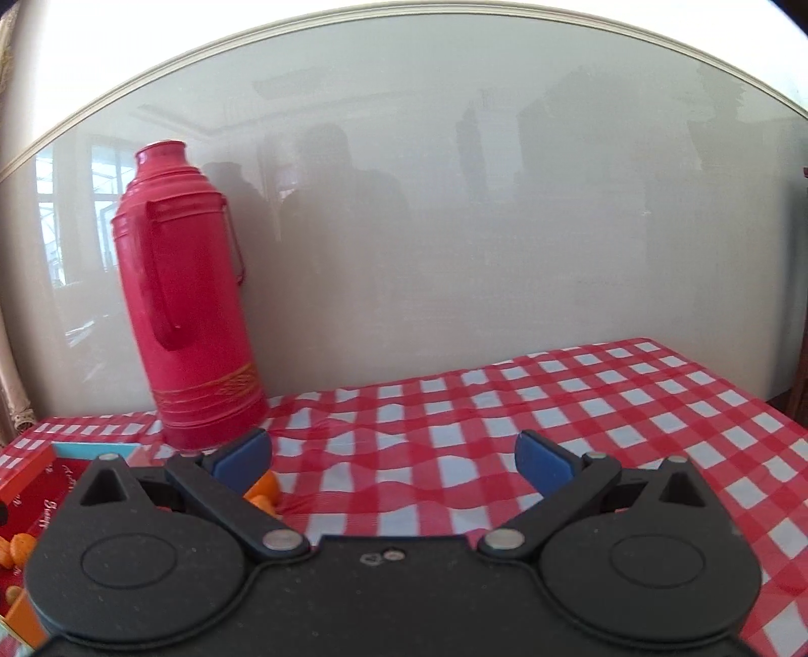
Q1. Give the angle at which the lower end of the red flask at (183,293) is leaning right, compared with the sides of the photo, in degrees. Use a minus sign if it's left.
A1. 13

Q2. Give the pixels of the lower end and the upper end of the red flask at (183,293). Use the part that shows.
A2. (227,441) and (160,141)

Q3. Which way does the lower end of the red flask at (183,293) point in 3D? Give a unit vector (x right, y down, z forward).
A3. x=0.11, y=0.95, z=0.30

